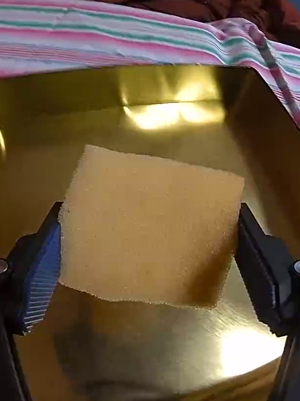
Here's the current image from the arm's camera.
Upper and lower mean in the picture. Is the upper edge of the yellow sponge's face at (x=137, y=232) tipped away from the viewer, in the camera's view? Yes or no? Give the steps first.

Normal (right, down, forward): x=0.02, y=-0.38, z=-0.92
Result: Yes.

